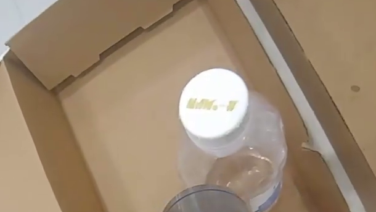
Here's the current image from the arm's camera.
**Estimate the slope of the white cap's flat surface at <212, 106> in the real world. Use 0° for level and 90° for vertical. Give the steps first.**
Normal (right, down, forward): (-0.25, -0.39, -0.89)
Up: (-0.24, -0.43, -0.87)
Result: 3°

